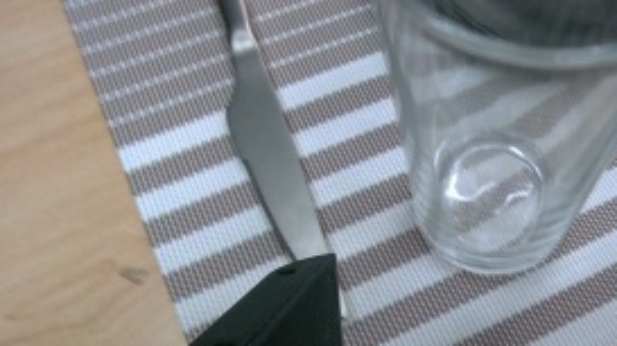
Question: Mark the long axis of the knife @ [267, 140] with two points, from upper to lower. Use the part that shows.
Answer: [227, 0] and [301, 259]

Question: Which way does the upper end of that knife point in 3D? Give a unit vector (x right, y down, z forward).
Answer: [-0.22, -0.82, 0.53]

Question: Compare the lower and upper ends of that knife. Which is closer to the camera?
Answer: Lower

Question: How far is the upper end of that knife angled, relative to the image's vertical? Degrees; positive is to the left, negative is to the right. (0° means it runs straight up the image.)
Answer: 16

